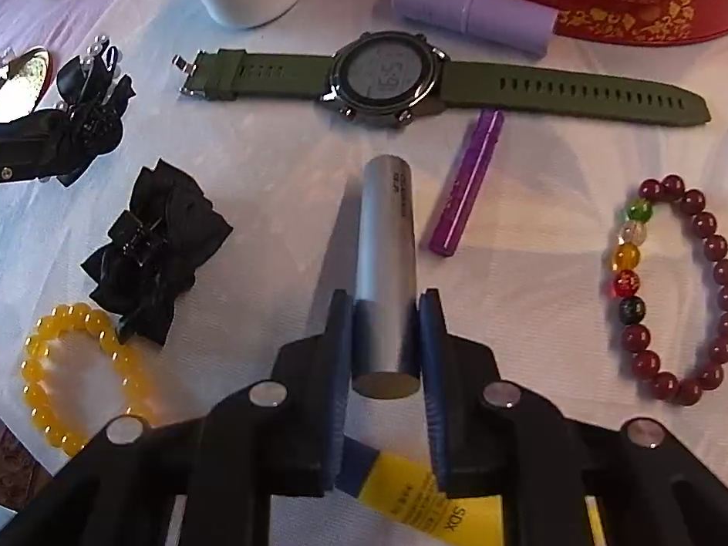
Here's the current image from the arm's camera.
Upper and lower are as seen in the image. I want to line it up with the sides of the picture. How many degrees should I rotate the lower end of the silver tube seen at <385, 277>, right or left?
turn it right by 2°
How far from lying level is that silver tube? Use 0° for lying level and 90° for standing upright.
22°
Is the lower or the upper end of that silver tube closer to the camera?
lower
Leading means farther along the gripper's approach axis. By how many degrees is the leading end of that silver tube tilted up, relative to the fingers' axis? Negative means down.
27
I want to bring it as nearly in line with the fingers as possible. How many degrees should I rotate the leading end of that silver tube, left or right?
turn it left by 1°
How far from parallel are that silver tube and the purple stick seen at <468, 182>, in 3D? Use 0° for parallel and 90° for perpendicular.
33°
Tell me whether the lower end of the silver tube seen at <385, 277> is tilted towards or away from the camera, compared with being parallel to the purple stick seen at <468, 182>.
towards
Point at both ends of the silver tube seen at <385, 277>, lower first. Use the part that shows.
<382, 399> and <389, 155>
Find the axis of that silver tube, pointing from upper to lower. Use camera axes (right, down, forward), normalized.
[-0.06, 0.79, -0.61]
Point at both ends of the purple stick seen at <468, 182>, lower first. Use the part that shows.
<439, 255> and <495, 108>
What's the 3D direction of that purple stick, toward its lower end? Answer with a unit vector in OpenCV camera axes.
[-0.40, 0.90, -0.17]
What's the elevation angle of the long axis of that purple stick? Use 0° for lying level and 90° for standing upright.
0°
